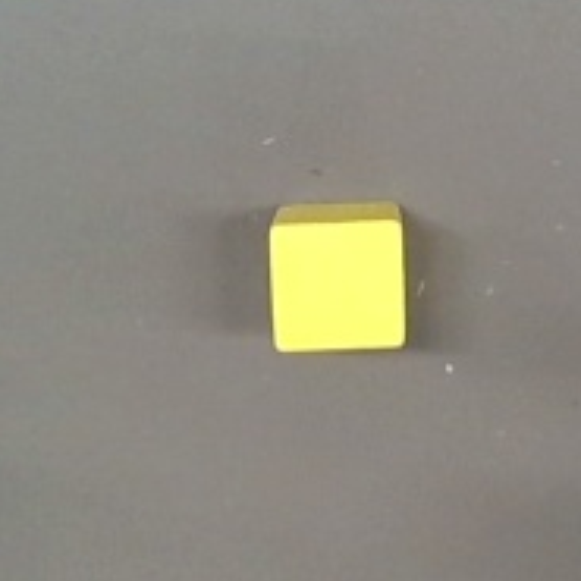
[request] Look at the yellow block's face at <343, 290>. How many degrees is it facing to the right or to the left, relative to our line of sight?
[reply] to the left by 3°
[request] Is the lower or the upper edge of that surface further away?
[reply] the lower edge
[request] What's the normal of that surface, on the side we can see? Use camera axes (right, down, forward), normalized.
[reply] x=-0.09, y=0.20, z=-0.98
